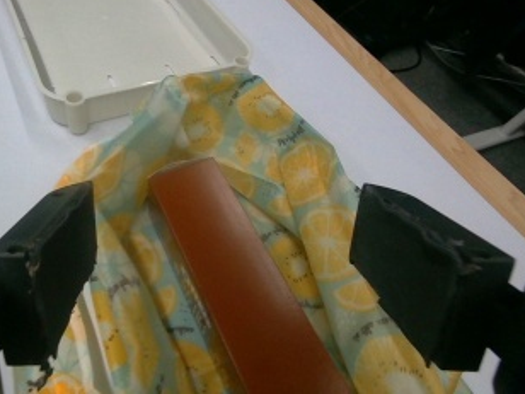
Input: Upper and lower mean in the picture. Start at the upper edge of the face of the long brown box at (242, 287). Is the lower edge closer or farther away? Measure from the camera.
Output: Closer
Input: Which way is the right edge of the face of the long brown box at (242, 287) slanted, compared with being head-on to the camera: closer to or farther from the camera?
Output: Farther
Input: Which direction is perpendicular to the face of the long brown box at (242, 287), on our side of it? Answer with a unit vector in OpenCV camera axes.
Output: x=0.26, y=-0.53, z=-0.81
